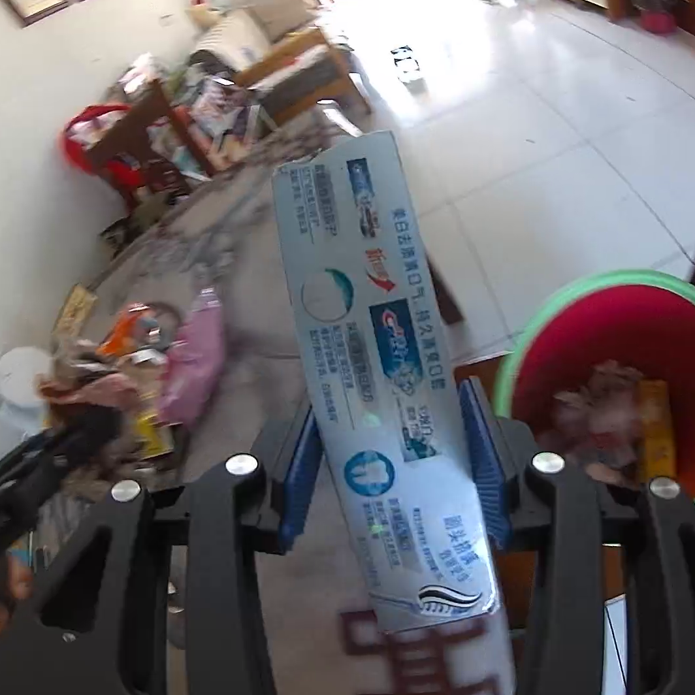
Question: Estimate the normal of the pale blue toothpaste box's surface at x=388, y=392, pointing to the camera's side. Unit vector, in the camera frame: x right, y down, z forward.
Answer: (-0.11, 0.03, -0.99)

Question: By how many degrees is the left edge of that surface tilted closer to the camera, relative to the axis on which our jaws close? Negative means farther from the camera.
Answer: 0

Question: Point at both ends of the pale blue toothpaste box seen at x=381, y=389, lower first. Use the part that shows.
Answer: x=440, y=631 and x=331, y=141

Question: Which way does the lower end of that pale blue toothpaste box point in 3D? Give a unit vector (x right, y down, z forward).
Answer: (0.20, 0.98, 0.01)

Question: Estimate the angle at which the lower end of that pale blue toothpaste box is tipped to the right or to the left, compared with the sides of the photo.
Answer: right by 13°

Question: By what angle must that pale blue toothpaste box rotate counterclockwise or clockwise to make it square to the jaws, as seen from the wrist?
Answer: turn it CW by 13°

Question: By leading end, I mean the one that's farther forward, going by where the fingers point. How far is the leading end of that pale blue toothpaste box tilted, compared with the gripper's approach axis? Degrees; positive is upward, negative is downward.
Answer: 68

